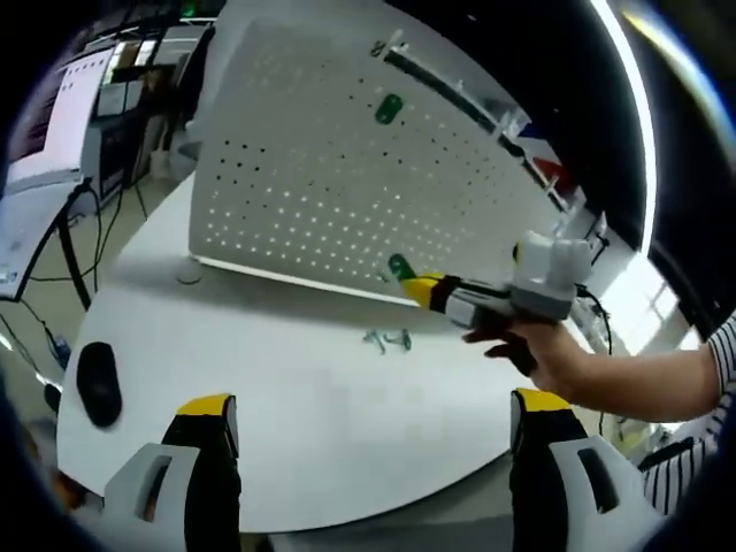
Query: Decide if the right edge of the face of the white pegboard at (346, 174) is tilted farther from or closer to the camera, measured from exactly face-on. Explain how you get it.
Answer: Normal (right, down, forward): x=0.22, y=0.66, z=-0.72
Result: Farther
